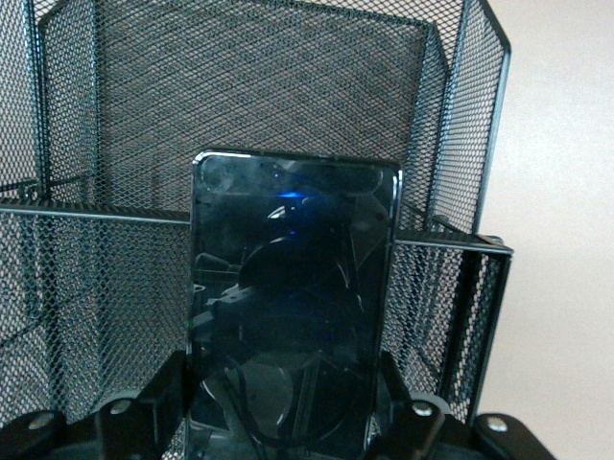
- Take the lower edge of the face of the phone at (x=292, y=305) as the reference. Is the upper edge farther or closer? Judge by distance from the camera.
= closer
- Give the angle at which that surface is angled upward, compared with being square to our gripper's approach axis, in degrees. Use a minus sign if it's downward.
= 0
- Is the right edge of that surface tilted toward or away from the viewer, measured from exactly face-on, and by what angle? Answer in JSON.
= {"direction": "toward", "degrees": 4}
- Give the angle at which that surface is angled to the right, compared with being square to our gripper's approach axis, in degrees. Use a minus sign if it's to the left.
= -1
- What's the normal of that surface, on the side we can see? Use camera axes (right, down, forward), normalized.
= [-0.02, 0.12, -0.99]
